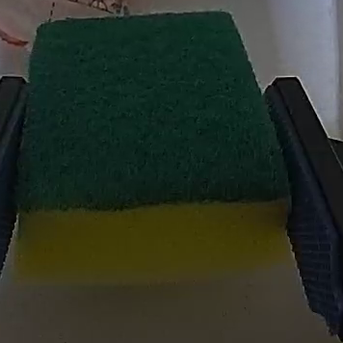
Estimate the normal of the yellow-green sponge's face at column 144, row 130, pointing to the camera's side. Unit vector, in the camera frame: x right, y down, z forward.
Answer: (-0.01, -0.55, -0.84)
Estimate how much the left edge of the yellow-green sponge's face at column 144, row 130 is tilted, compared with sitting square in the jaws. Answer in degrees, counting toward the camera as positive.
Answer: -3
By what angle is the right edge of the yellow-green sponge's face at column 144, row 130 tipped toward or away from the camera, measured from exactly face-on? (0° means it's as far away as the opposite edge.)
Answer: 3° toward
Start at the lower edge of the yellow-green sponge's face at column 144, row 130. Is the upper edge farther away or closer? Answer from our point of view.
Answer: farther away
